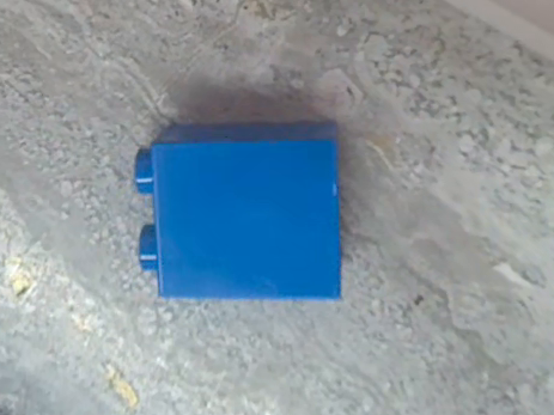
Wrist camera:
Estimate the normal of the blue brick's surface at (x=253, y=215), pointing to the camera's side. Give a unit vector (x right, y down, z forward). x=-0.08, y=0.30, z=-0.95
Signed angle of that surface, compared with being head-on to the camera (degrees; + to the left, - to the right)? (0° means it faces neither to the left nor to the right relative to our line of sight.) 6
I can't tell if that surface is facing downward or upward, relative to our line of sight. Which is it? down
